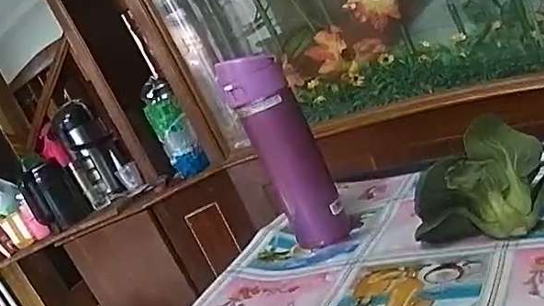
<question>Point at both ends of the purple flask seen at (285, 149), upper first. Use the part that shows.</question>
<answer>(241, 52) and (327, 248)</answer>
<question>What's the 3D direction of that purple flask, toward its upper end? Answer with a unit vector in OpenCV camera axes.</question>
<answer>(-0.39, -0.91, -0.16)</answer>
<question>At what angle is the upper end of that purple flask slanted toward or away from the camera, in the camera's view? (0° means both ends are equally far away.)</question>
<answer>10 deg toward the camera.</answer>
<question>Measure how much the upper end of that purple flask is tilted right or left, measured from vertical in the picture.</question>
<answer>24 deg left.</answer>
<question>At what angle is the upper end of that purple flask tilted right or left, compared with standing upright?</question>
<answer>1 deg right.</answer>
